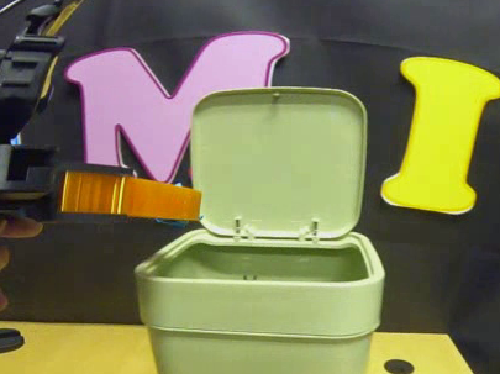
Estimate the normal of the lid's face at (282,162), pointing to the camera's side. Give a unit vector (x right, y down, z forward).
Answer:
[-0.21, 0.16, -0.96]
